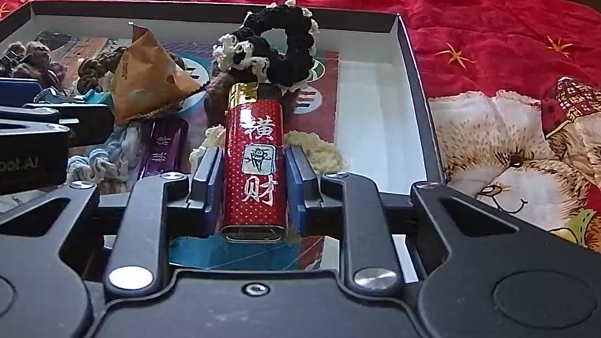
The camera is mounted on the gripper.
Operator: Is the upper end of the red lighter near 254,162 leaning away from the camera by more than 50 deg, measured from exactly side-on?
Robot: No.
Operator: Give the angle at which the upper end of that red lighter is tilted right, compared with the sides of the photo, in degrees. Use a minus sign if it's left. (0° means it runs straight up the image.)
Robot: -1
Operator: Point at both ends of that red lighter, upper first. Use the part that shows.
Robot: 253,83 and 256,242
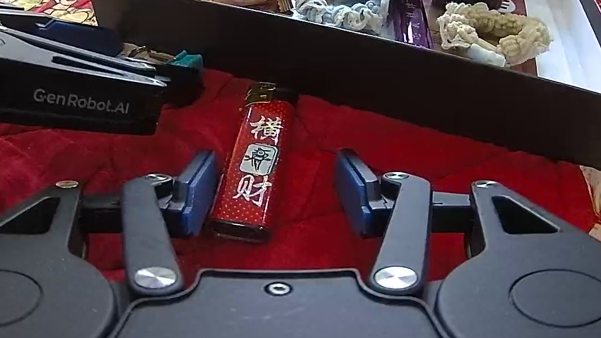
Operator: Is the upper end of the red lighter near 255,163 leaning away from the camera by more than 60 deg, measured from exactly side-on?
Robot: No.
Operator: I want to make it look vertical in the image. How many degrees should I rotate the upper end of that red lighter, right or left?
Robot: Turn it 17 deg left.
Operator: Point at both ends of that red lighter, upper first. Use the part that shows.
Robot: 278,86 and 233,239
